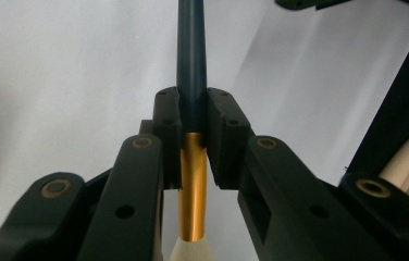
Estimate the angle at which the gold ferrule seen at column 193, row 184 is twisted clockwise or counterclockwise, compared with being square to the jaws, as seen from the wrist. 1 deg counterclockwise.
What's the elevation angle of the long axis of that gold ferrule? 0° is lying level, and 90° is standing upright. 3 deg.
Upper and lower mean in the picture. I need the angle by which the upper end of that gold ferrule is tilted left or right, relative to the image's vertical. 0 deg.
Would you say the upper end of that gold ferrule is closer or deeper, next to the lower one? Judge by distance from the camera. Closer.
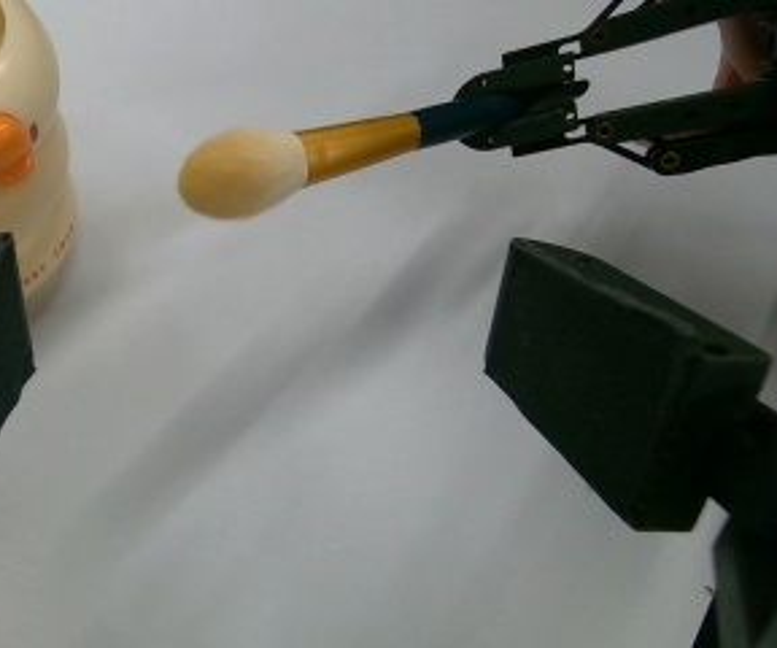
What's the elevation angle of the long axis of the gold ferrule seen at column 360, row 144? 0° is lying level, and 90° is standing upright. 7 deg.
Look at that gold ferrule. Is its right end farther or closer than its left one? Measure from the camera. Farther.
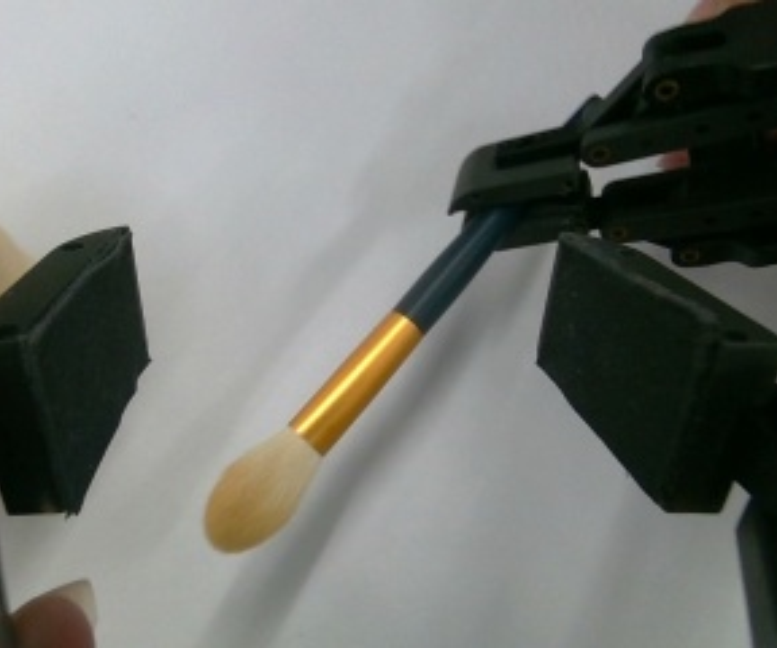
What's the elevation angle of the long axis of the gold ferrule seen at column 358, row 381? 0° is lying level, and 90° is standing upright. 4 deg.
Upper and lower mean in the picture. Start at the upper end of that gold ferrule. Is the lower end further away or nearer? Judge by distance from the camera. Nearer.
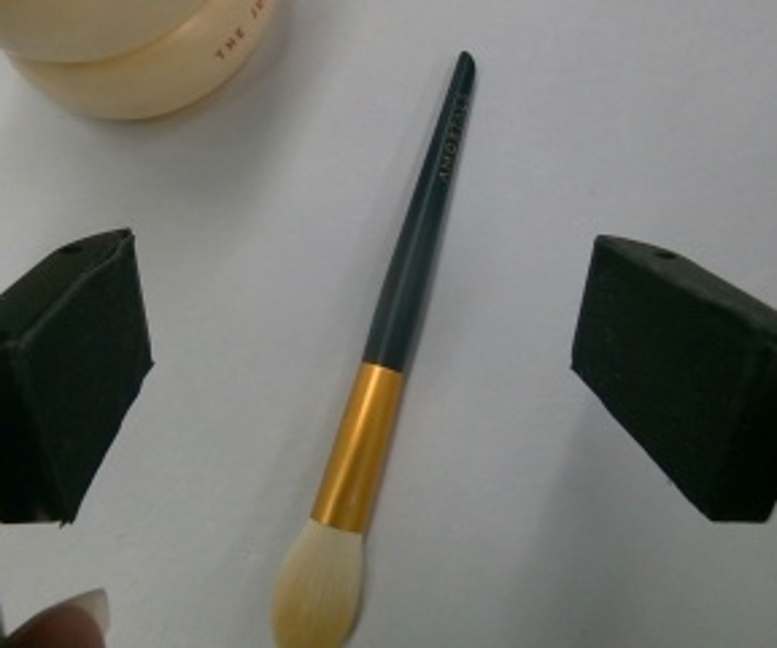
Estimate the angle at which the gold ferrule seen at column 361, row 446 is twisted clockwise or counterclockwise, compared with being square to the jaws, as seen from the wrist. 18 deg clockwise.
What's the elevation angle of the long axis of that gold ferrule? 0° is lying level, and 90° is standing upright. 0 deg.
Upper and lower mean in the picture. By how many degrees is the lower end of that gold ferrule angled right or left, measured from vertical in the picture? 16 deg left.
